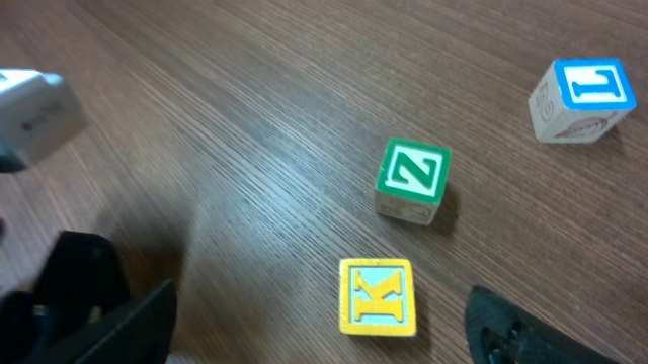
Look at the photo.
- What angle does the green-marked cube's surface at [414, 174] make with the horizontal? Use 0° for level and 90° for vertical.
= 3 deg.
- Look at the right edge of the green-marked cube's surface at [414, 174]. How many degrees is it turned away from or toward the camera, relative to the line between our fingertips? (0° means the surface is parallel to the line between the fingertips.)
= 11 deg toward.
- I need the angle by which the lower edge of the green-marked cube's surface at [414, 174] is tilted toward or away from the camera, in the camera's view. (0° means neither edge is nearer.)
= 24 deg toward.
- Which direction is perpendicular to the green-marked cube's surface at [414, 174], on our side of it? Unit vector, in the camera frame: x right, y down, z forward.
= x=-0.18, y=-0.39, z=-0.90
